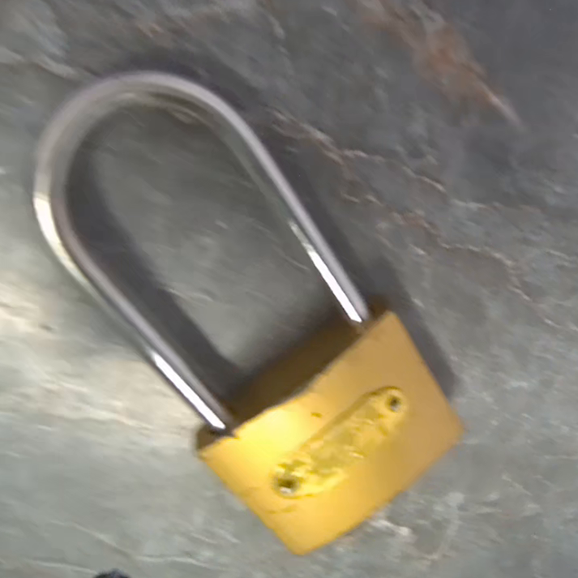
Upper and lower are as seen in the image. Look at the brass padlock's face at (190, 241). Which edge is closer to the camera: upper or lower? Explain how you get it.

Normal (right, down, forward): [0.19, 0.40, -0.90]
Result: the upper edge

